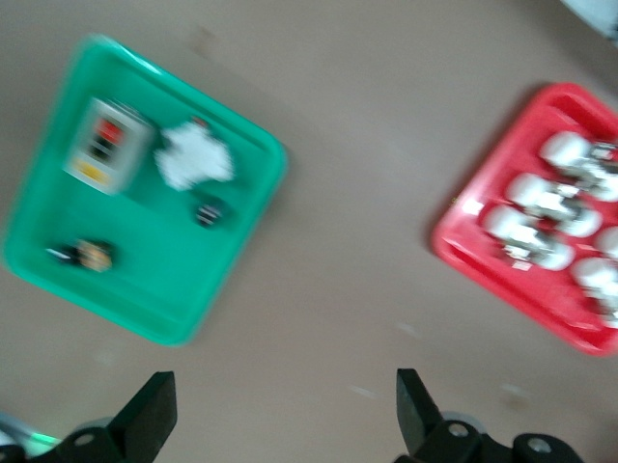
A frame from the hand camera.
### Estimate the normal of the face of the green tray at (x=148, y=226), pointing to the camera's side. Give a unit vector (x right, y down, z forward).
[0.01, 0.27, -0.96]

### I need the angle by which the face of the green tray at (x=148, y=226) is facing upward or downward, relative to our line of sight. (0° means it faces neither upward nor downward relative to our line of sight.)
16 degrees downward

